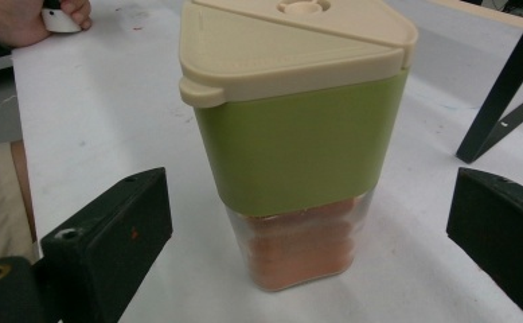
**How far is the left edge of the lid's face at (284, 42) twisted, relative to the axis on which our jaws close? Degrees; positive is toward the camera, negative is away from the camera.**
-3

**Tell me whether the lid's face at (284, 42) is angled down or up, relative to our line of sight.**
Up.

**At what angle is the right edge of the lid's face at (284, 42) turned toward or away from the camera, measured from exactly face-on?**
Toward the camera by 5 degrees.

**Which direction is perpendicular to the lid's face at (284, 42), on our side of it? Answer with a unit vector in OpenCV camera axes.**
[-0.09, -0.68, -0.73]

